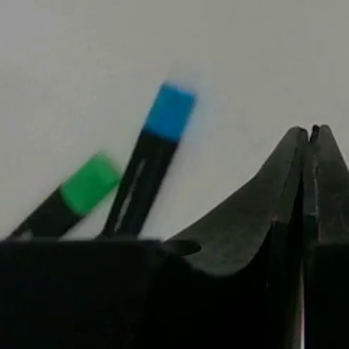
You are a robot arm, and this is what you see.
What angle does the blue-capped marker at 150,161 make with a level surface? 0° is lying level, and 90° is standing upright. 3 degrees.
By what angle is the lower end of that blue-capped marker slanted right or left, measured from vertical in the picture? Left by 22 degrees.
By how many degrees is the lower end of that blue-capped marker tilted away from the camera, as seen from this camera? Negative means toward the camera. 7
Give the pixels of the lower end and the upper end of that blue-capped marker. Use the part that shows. 119,240 and 179,86
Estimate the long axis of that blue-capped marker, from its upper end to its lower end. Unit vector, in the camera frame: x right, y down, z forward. (-0.34, 0.93, 0.13)
